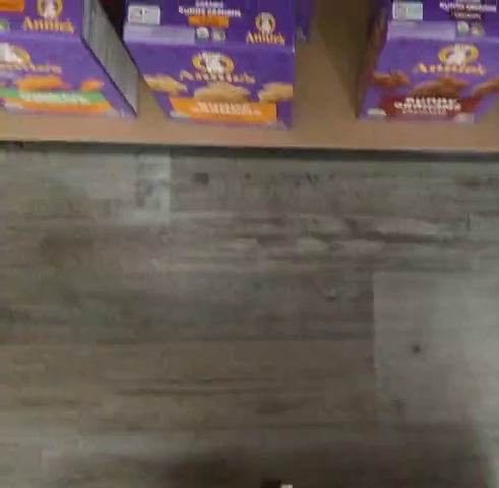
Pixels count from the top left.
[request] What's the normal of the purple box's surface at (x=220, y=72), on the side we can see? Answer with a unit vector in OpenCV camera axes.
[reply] x=-0.03, y=0.99, z=-0.14
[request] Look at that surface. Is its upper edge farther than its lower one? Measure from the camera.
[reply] nope
